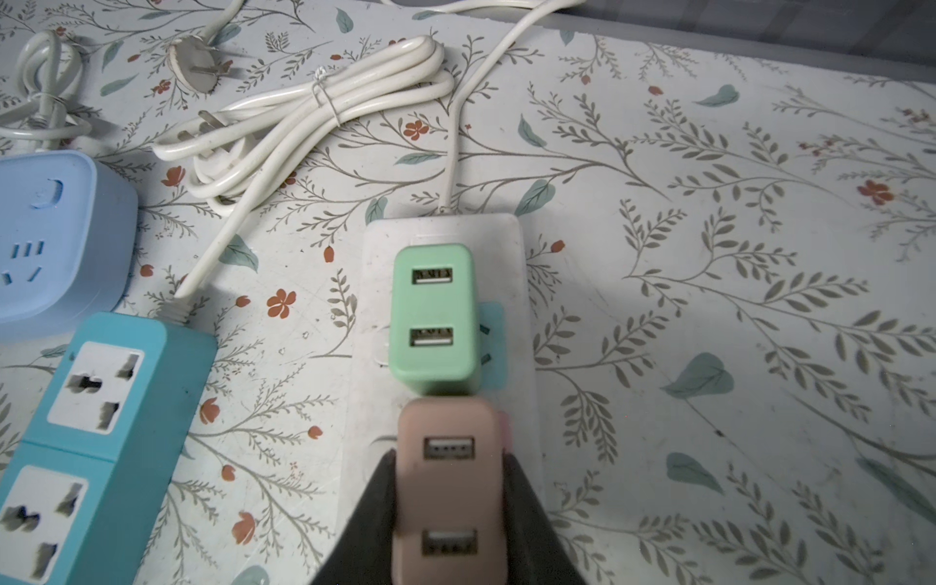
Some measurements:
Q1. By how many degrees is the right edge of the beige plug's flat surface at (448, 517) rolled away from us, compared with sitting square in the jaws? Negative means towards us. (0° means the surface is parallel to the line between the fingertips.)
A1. -3

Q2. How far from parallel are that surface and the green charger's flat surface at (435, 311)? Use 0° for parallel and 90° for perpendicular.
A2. 6°

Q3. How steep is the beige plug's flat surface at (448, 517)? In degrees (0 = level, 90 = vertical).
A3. 6°

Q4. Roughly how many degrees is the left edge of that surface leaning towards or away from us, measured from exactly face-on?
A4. away from us by 3°

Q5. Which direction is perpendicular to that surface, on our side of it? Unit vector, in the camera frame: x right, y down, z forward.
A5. x=0.00, y=-0.24, z=-0.97

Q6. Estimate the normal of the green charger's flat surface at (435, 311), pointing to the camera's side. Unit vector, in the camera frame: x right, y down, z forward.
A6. x=-0.03, y=-0.33, z=-0.94

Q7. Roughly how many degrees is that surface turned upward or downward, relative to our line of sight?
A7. upward by 16°

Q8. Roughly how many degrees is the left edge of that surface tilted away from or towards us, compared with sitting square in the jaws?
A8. away from us by 5°

